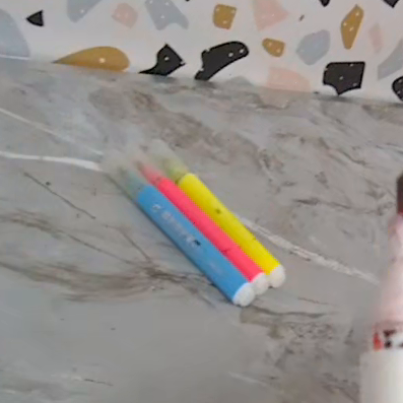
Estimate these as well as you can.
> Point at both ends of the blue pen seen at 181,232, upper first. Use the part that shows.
105,156 and 250,301
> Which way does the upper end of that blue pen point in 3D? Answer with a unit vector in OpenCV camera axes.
[-0.59, -0.55, 0.59]
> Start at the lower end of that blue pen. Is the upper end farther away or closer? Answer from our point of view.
farther away
